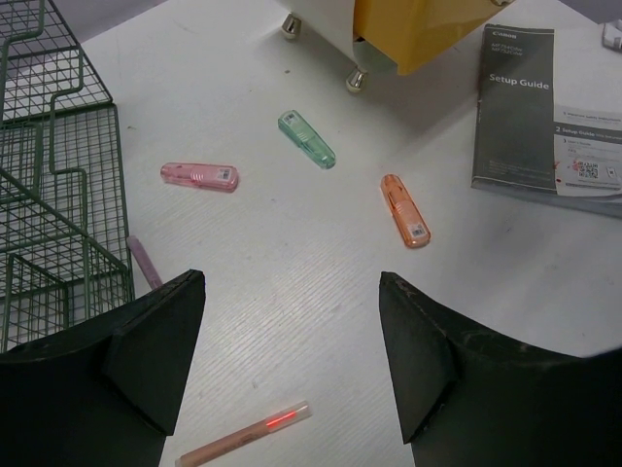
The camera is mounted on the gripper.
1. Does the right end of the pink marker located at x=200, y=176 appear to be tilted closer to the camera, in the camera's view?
yep
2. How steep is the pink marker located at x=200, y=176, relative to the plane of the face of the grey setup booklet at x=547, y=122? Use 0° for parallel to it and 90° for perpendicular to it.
0 degrees
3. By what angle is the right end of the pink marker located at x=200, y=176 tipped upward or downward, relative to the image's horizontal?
7 degrees down
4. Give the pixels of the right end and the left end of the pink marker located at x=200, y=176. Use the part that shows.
x=238, y=181 and x=160, y=171
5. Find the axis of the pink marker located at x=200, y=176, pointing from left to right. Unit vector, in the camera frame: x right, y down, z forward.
[0.99, 0.14, -0.10]
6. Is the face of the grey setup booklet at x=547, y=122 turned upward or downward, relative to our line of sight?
up
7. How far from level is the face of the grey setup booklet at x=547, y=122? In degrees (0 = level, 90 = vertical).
3 degrees
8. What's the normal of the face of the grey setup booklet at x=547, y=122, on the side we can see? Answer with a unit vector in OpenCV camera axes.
[-0.04, -0.41, -0.91]
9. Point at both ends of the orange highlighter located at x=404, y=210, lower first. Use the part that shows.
x=422, y=246 and x=386, y=175
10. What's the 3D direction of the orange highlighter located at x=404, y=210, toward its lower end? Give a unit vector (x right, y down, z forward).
[0.31, 0.85, -0.42]
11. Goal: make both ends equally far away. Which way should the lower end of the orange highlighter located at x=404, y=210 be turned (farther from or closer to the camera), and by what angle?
turn it 23 degrees farther from the camera
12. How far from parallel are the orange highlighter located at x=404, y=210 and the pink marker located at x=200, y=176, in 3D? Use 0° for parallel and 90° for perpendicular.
62 degrees
